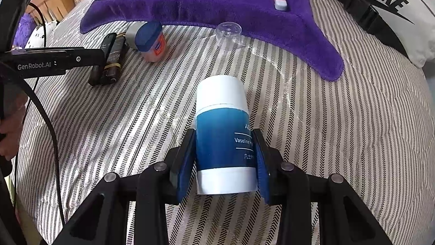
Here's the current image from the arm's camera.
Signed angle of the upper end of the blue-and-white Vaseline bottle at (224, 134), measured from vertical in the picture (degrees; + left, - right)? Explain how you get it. Ends: upper (221, 75); lower (227, 193)
Result: 3
